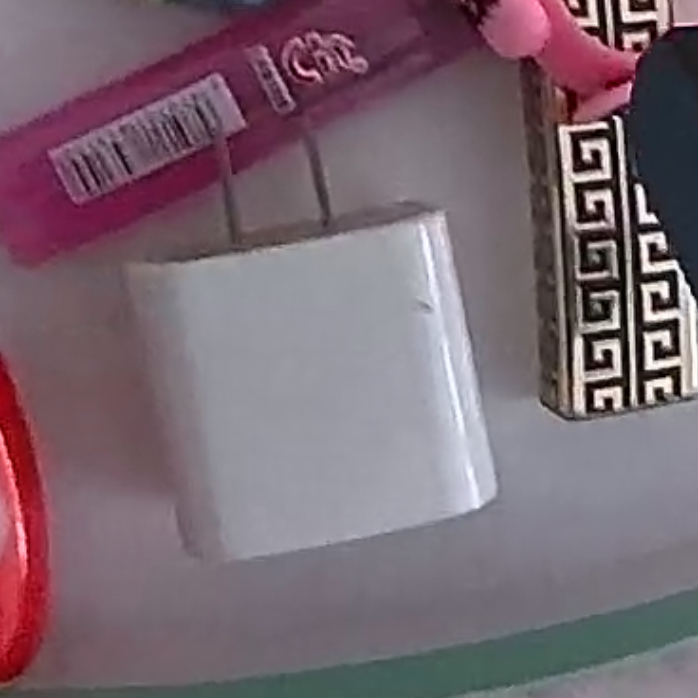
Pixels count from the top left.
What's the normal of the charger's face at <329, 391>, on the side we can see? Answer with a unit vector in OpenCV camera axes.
[0.15, 0.20, -0.97]
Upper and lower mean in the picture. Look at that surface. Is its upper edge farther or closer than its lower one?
Closer
